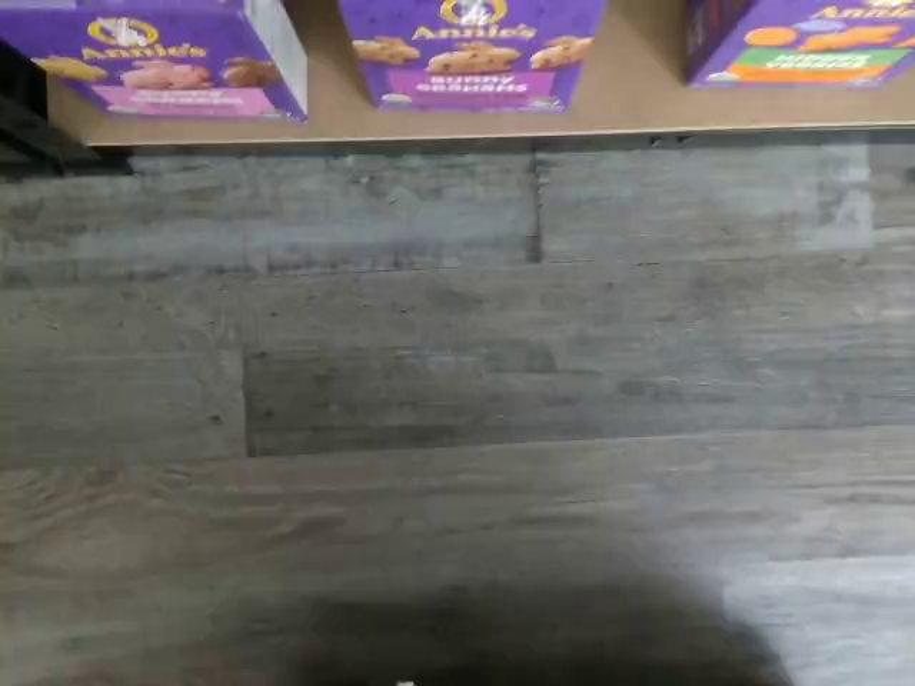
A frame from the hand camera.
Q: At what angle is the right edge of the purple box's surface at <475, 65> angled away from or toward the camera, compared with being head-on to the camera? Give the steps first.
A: Normal (right, down, forward): [0.00, 1.00, -0.05]
Result: 0°
